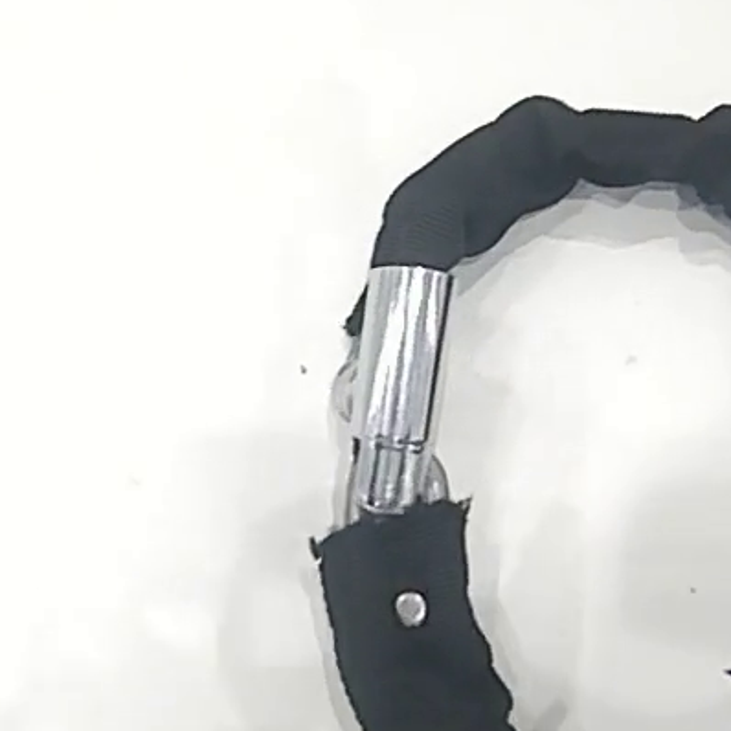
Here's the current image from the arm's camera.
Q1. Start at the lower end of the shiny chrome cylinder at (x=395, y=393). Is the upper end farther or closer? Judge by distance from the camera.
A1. farther

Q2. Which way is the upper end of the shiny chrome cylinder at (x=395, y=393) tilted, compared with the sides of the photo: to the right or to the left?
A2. right

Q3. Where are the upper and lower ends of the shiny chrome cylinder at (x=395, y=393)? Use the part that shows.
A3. (x=413, y=266) and (x=376, y=518)

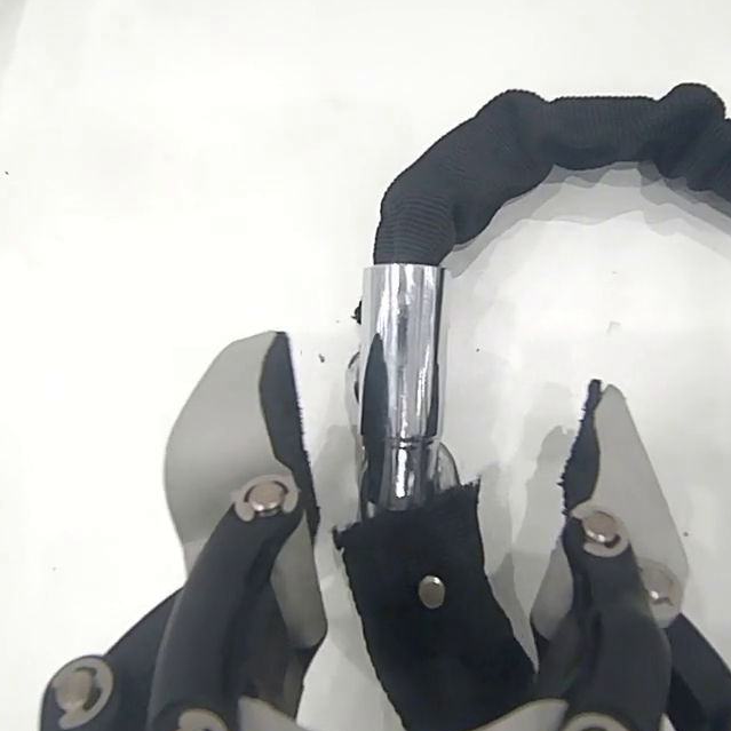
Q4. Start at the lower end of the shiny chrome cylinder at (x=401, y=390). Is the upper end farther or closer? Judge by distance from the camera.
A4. farther

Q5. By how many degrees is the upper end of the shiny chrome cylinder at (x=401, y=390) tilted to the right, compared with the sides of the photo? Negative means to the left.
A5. 0

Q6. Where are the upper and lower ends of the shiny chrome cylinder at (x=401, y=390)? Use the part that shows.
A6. (x=402, y=265) and (x=400, y=514)

